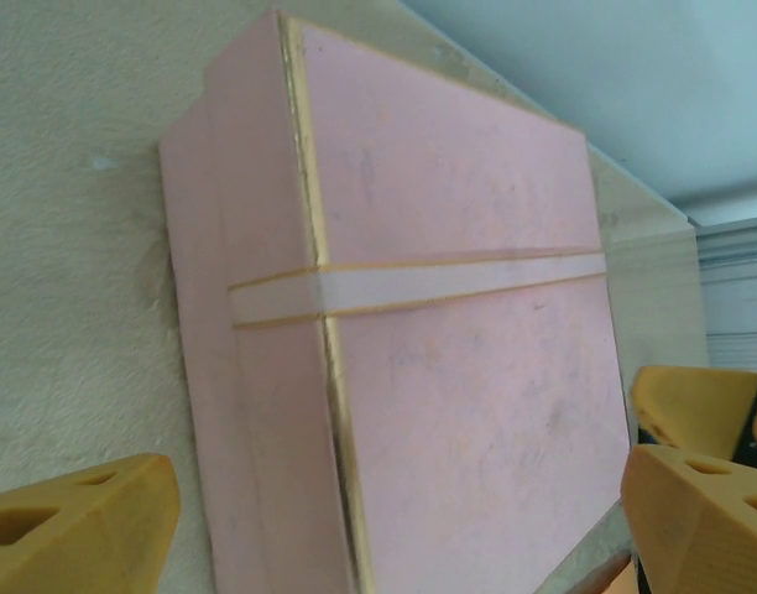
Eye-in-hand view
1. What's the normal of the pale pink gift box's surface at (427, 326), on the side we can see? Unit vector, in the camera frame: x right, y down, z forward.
x=0.69, y=-0.10, z=-0.72
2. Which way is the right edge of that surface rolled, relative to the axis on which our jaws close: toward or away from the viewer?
away
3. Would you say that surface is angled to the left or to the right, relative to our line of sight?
right
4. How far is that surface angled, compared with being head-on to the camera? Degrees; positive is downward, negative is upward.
-5
